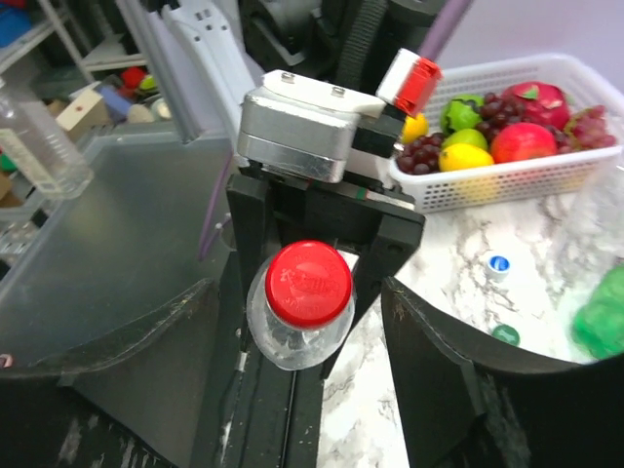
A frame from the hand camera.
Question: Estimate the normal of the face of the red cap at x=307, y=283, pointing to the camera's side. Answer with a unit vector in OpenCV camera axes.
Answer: x=0.01, y=-0.32, z=-0.95

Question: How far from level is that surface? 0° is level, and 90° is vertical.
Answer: 24°

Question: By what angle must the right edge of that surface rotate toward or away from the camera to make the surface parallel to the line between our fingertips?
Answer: Turn it toward the camera by 1°

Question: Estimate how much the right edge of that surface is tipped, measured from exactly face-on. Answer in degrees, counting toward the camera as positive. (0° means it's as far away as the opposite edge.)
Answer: 0

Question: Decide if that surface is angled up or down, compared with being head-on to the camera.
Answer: Up

